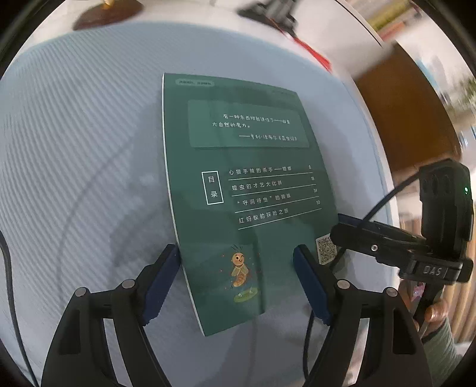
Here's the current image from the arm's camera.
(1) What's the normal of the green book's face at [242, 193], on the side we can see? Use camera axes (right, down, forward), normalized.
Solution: x=0.40, y=-0.20, z=-0.89
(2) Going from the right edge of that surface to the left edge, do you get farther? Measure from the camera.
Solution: no
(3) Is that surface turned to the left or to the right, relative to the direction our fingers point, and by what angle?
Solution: to the right by 25 degrees
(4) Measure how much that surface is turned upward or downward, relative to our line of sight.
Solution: upward by 13 degrees
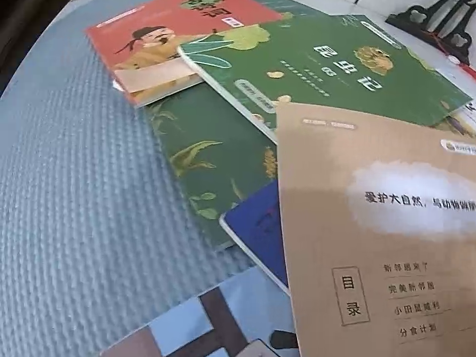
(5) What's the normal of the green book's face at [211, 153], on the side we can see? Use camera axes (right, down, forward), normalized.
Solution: x=0.04, y=-0.61, z=-0.79
